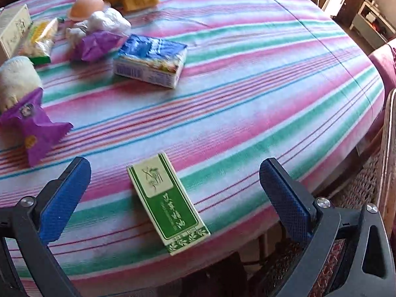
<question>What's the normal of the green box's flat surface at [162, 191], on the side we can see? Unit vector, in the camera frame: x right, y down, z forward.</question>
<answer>(0.16, -0.32, -0.93)</answer>
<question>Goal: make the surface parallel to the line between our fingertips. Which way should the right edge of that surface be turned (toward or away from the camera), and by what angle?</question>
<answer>Turn it 3° toward the camera.</answer>
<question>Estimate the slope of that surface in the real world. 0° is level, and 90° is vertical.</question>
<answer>4°.</answer>
